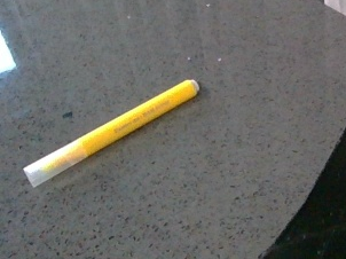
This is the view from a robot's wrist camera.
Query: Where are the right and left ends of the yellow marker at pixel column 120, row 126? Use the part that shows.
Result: column 196, row 83 and column 28, row 178
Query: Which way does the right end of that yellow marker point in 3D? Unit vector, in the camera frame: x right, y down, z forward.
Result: (0.82, -0.51, 0.26)
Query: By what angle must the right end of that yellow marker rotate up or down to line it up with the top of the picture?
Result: turn it down by 30 degrees
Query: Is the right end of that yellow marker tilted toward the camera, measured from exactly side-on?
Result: no
